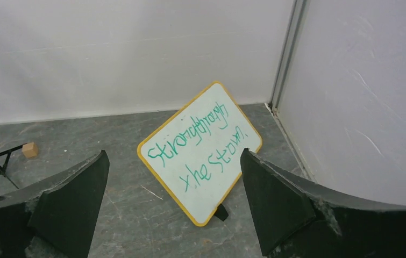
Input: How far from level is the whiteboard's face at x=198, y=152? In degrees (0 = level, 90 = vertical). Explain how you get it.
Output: Normal (right, down, forward): [0.58, -0.25, -0.77]
Up: [0.00, -0.73, -0.68]
Result: 44°.
